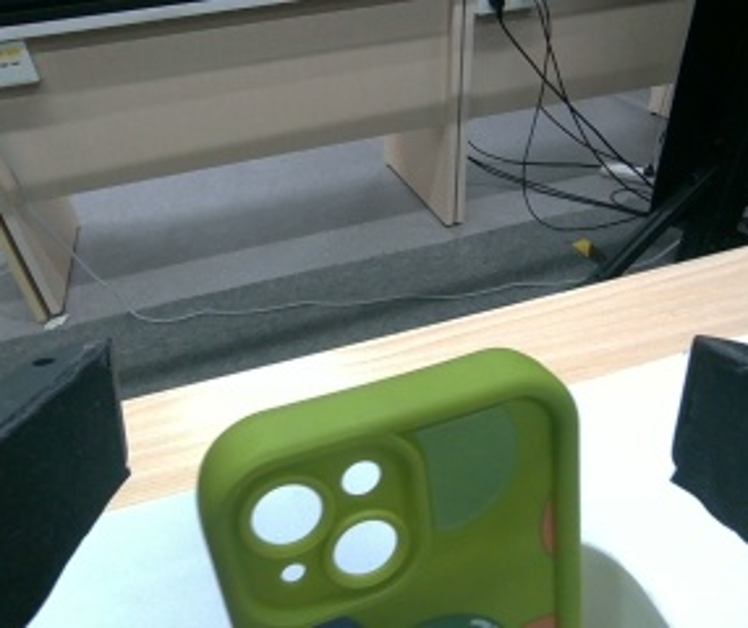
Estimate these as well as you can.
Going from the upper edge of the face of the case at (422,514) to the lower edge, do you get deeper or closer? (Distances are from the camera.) deeper
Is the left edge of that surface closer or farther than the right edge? closer
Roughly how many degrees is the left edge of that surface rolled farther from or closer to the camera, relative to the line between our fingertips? 17 degrees closer to the camera
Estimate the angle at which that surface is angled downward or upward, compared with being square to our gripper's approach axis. 1 degree downward
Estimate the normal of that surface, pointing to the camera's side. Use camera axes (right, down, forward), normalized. [0.33, 0.31, -0.89]
